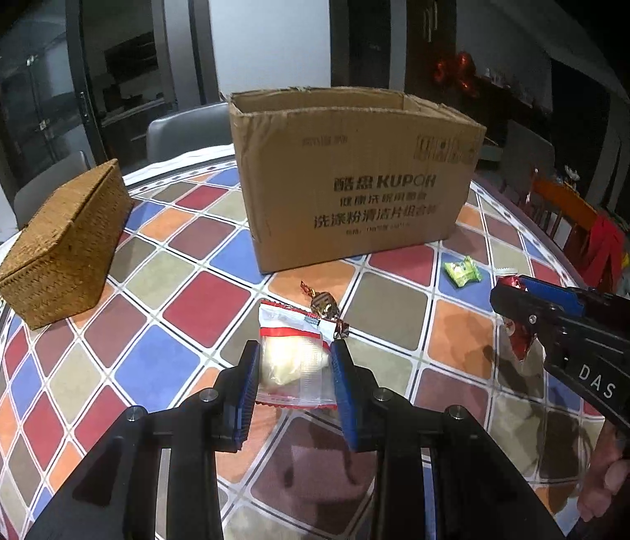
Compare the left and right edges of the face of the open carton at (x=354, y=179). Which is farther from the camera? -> the right edge
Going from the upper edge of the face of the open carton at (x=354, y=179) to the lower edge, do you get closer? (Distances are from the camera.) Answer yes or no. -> no
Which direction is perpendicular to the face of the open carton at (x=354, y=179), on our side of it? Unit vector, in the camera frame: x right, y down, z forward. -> x=0.29, y=0.72, z=-0.64
